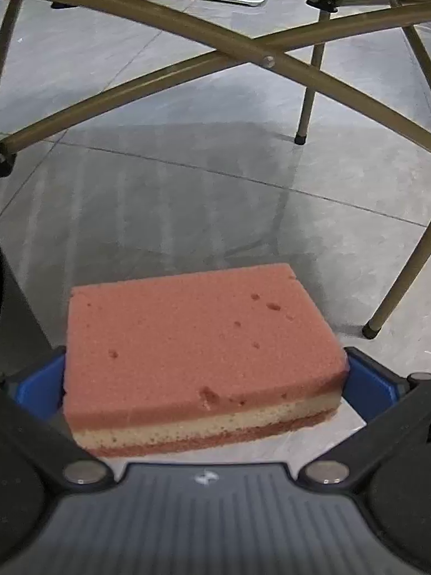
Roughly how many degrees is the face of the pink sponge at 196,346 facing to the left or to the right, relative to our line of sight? to the right by 2 degrees
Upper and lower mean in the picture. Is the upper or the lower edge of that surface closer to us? the lower edge
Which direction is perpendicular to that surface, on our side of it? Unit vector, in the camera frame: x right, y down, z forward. (0.06, -0.79, -0.61)
